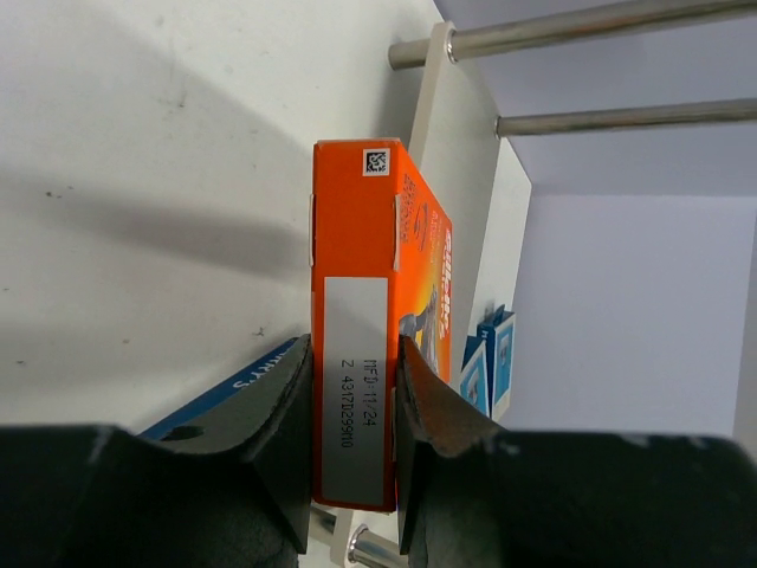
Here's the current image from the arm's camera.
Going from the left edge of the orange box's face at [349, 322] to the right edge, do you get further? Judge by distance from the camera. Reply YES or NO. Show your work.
Normal (right, down, forward): [-0.12, 0.00, -0.99]
Result: NO
